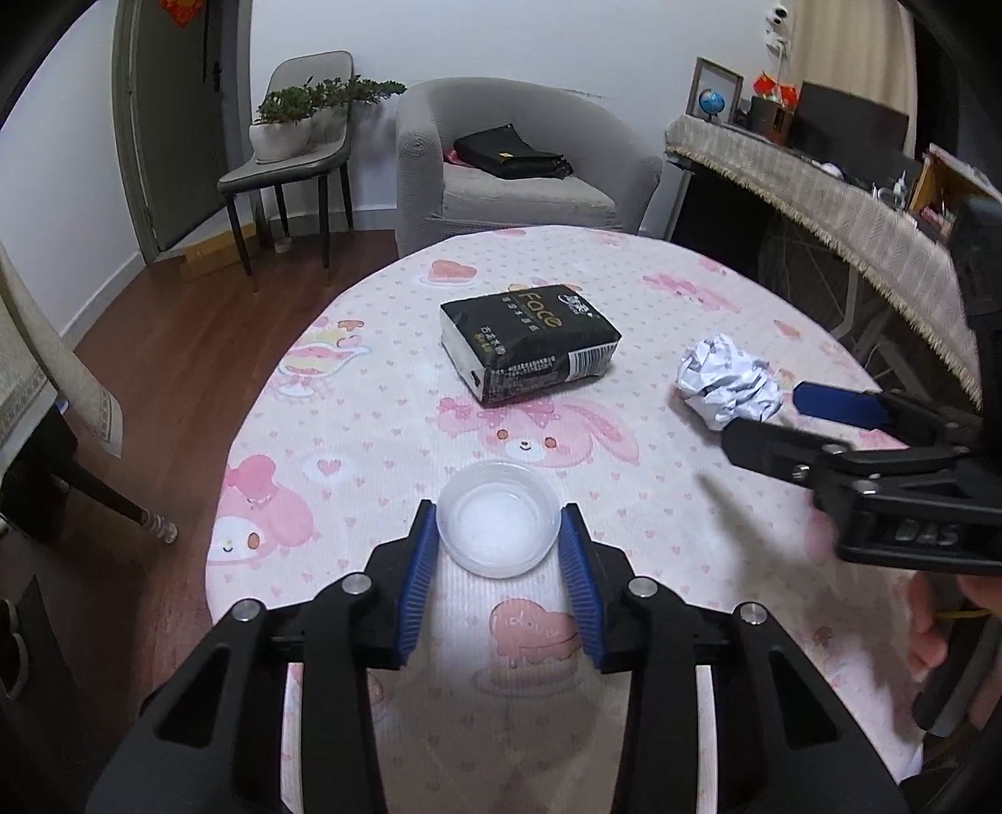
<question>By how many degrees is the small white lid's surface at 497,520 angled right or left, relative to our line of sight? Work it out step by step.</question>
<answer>Normal (right, down, forward): x=0.08, y=-0.64, z=-0.76
Result: 5° right</answer>
